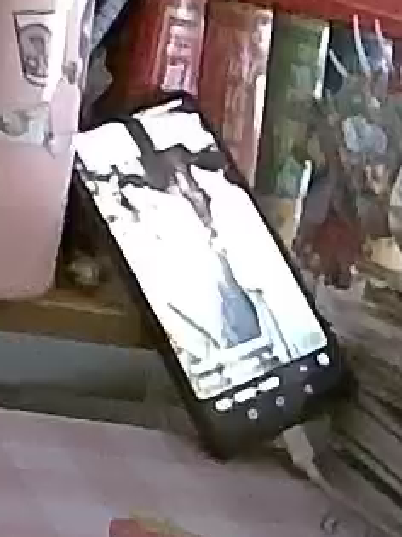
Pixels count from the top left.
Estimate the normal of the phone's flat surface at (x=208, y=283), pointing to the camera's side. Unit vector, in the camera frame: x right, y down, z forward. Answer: [0.20, -0.45, -0.87]
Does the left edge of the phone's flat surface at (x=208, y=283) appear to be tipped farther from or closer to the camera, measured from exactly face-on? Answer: closer to the camera
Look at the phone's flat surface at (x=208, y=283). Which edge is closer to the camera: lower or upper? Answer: the lower edge
